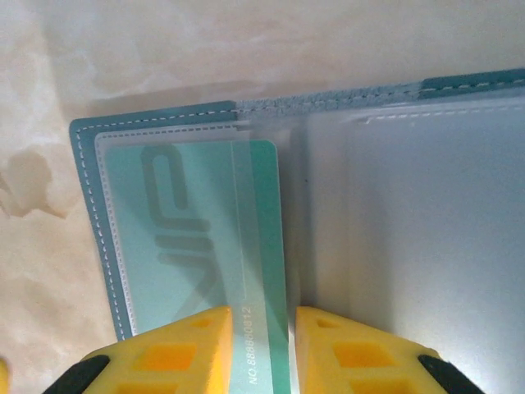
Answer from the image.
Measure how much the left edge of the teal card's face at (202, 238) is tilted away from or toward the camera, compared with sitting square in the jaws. 22° away from the camera
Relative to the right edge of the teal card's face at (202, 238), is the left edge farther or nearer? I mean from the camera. Farther
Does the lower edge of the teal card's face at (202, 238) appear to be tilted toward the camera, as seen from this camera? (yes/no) No
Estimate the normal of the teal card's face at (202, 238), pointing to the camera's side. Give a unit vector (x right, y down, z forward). x=-0.38, y=0.22, z=-0.90
